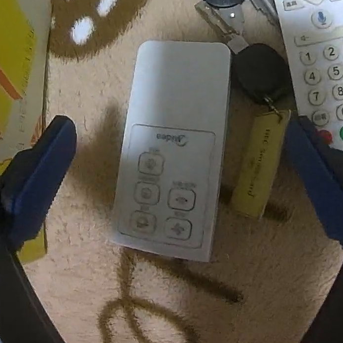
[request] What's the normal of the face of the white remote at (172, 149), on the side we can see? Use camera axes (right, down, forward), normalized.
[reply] x=-0.31, y=0.03, z=-0.95
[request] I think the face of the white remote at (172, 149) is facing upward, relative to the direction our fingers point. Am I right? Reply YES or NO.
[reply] YES
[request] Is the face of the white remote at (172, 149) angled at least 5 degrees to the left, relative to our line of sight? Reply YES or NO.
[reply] YES
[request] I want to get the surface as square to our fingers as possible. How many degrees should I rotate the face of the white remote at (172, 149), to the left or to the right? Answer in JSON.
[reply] {"turn": "right", "degrees": 20}
